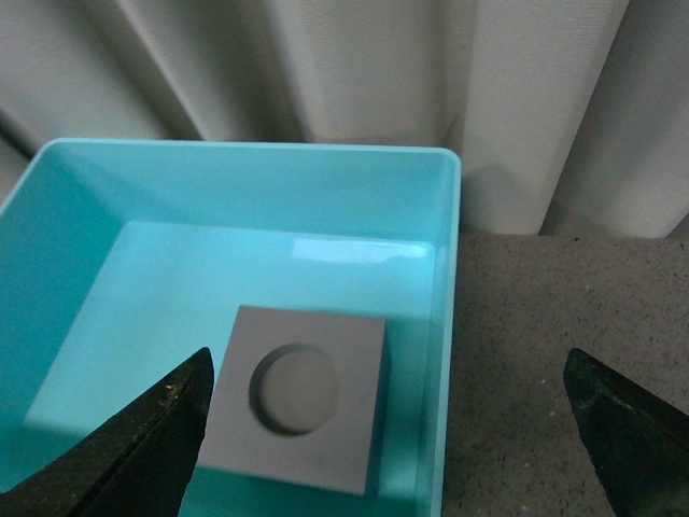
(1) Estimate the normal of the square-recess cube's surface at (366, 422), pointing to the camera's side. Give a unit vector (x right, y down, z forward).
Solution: x=-0.14, y=-0.50, z=-0.85
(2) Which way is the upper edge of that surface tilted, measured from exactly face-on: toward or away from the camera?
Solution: away
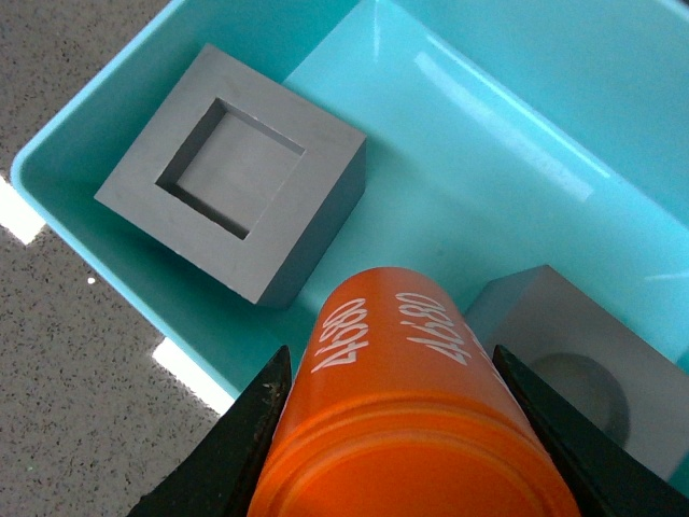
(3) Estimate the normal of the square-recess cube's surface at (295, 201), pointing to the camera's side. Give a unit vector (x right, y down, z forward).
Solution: x=-0.03, y=-0.20, z=-0.98
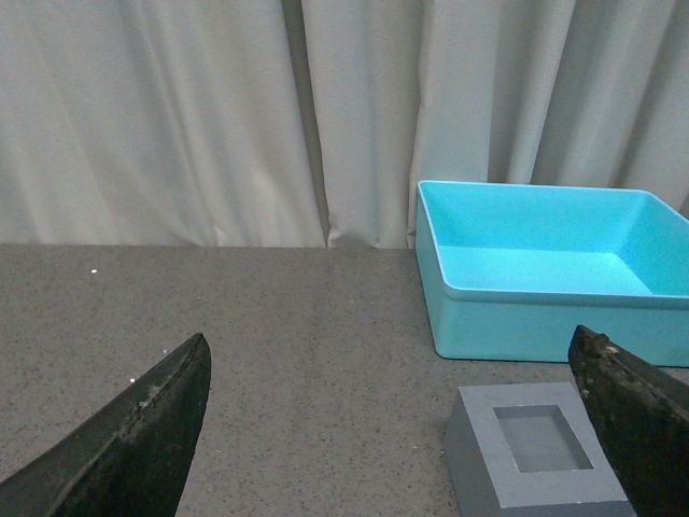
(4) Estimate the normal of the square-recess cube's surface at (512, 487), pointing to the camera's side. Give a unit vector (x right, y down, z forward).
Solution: x=0.04, y=-0.84, z=-0.54
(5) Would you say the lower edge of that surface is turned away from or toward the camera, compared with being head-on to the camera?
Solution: toward
